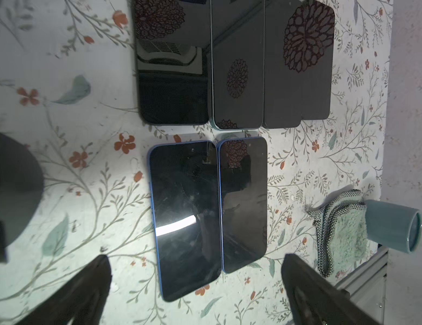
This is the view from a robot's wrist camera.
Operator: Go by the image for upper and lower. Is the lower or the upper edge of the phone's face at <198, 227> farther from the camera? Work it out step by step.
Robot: Normal (right, down, forward): (0.51, 0.11, -0.85)
Result: The lower edge.
